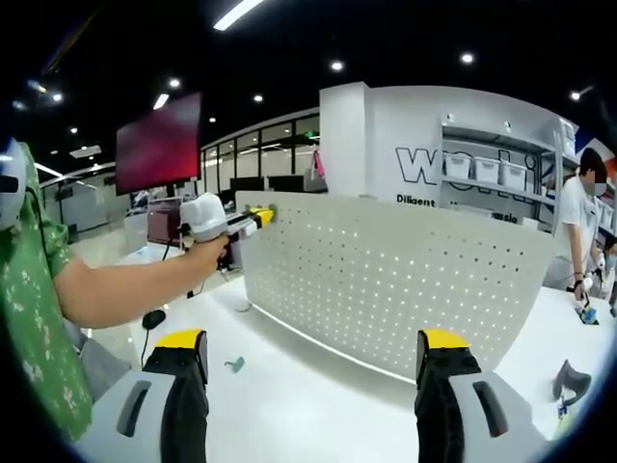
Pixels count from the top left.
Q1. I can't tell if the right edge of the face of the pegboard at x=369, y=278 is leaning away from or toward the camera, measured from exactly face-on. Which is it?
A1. Toward

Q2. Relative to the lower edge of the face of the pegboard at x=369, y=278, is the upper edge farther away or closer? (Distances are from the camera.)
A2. Closer

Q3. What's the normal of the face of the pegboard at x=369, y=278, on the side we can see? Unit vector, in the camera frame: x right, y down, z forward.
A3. [-0.62, 0.21, -0.76]

